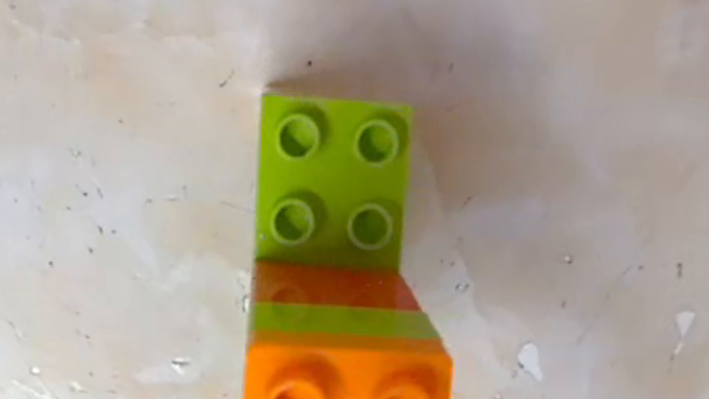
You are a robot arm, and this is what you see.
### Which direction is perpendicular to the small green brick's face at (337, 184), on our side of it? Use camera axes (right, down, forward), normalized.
x=0.06, y=0.11, z=-0.99

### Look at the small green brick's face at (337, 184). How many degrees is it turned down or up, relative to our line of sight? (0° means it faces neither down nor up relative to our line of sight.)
down by 6°

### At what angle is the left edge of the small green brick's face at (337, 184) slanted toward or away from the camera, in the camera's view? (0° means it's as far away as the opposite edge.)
toward the camera by 3°

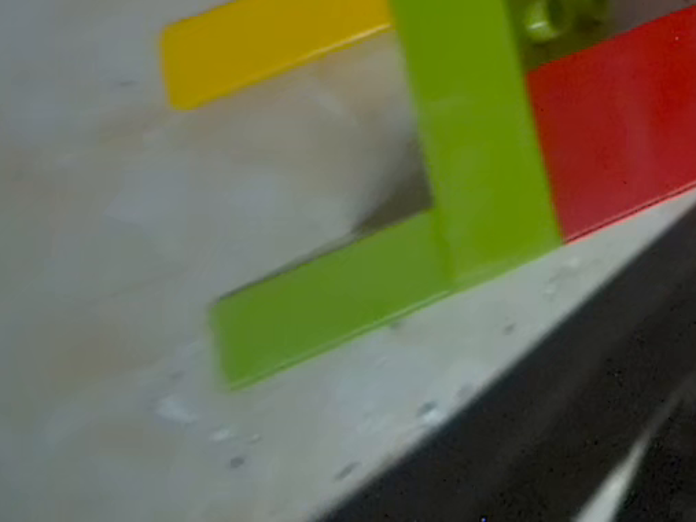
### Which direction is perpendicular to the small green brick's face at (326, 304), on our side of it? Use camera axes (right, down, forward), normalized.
x=-0.61, y=0.30, z=-0.73

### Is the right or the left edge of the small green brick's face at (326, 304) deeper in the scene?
the left edge

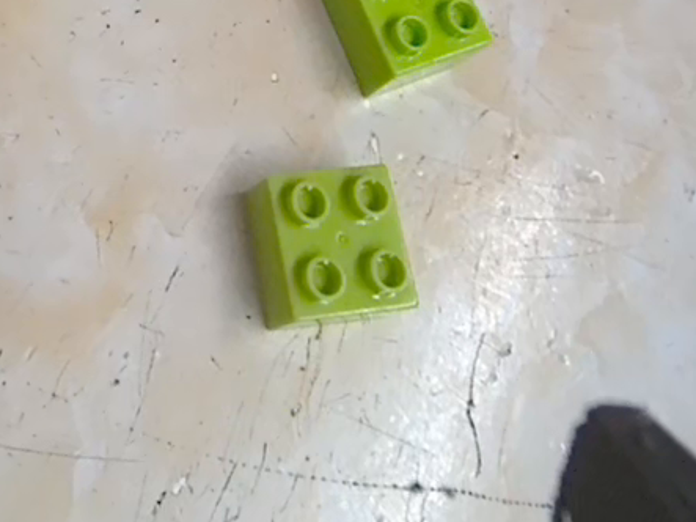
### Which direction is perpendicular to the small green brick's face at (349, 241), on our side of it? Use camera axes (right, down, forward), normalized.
x=0.36, y=-0.21, z=-0.91

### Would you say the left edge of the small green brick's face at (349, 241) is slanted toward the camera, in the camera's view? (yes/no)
yes

